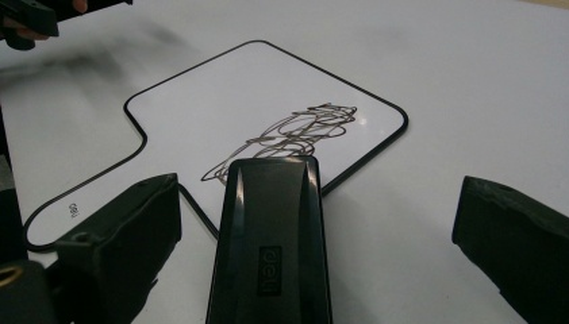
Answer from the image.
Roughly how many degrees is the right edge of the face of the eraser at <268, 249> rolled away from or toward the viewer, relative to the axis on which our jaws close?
toward by 7 degrees
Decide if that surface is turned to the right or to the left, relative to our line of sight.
left
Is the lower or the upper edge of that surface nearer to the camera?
lower
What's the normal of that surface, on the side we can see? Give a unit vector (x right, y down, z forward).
(-0.11, -0.64, -0.76)
